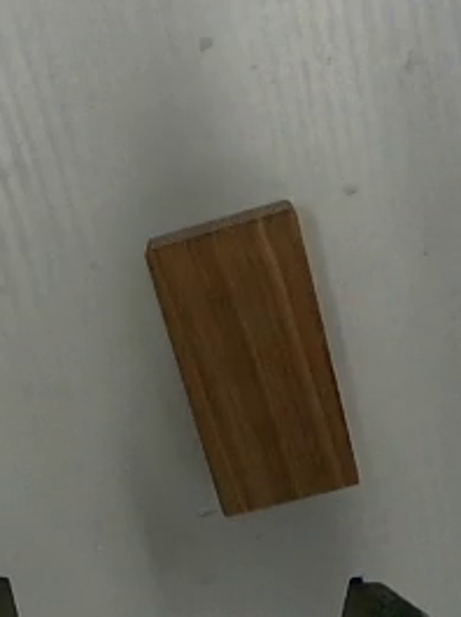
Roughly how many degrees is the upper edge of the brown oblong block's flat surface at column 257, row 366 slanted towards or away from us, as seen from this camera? 18° towards
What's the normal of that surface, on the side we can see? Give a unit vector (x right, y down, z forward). [0.03, 0.25, -0.97]
